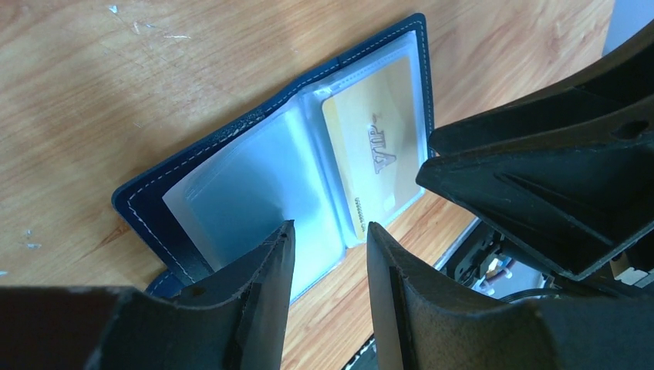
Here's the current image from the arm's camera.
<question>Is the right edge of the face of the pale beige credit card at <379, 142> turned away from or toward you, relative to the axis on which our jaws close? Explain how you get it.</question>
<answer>Normal (right, down, forward): x=0.63, y=0.34, z=-0.70
Line between the fingertips: x=1.00, y=0.01, z=-0.01
Result: away</answer>
